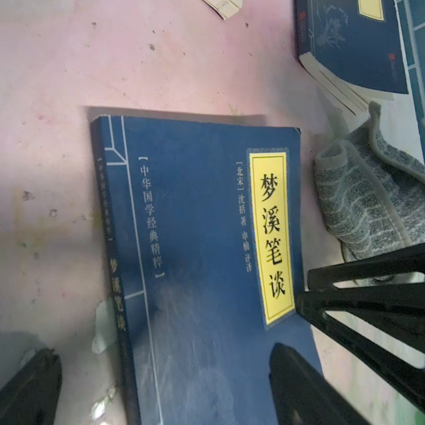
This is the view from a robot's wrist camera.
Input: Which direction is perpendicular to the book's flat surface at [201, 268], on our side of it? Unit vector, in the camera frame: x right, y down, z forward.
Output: x=0.70, y=-0.04, z=-0.72
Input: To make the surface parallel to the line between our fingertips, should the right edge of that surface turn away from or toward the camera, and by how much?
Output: Turn it 35° toward the camera
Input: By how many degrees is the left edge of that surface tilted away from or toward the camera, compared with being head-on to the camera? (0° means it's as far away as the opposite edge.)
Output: 42° toward the camera
